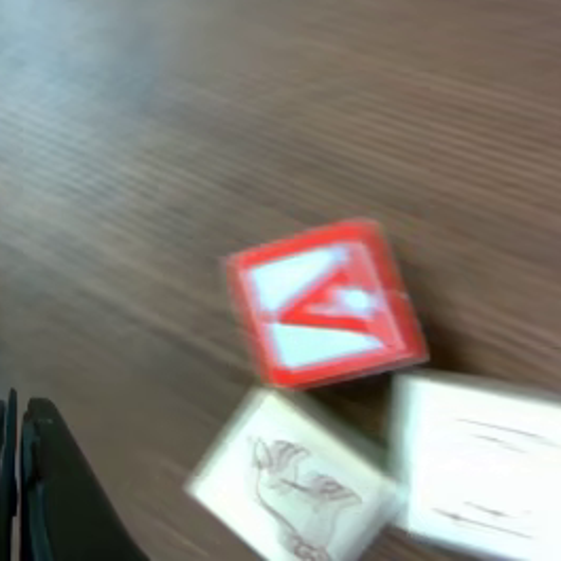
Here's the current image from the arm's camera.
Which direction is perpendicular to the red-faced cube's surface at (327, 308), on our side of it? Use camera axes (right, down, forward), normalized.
[-0.09, 0.01, -1.00]
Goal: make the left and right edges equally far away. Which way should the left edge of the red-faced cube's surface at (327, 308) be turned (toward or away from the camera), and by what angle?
turn it 2 deg toward the camera
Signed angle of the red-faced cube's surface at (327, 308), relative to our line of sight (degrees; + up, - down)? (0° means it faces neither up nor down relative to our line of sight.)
-3
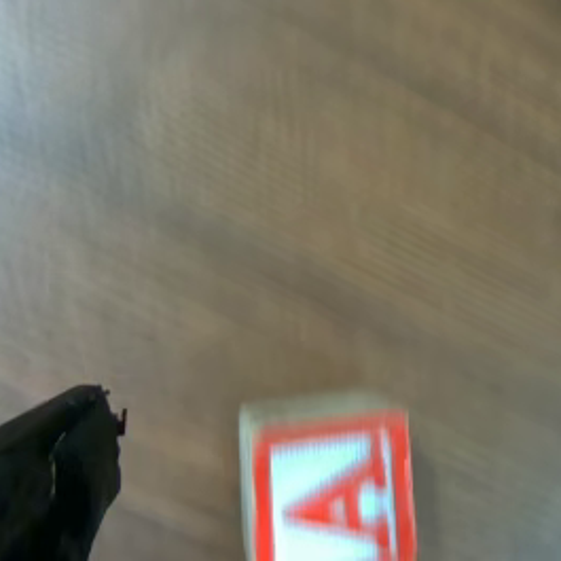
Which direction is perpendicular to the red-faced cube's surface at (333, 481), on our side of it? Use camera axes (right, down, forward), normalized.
[0.10, -0.04, -0.99]
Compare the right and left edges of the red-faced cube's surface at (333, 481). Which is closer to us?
left
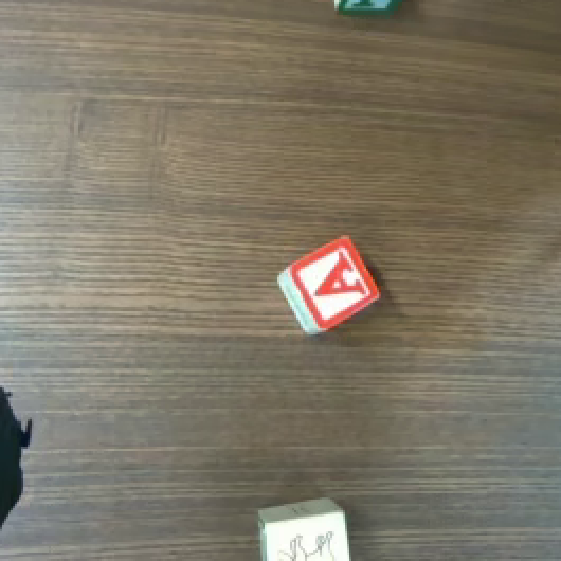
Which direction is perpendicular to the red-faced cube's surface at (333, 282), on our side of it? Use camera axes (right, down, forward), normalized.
[0.11, -0.12, -0.99]
